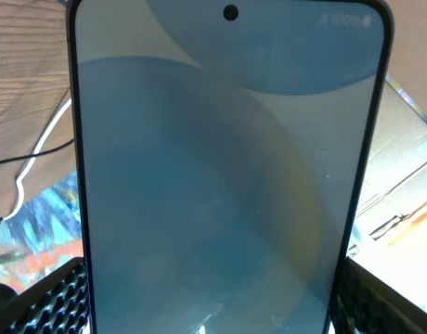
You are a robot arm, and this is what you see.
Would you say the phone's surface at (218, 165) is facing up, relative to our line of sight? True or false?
False
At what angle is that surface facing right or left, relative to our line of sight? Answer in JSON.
{"direction": "right", "degrees": 1}
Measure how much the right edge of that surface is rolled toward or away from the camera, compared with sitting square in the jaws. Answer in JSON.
{"direction": "toward", "degrees": 2}
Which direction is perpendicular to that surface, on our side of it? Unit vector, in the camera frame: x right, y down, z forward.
x=0.00, y=0.30, z=-0.95
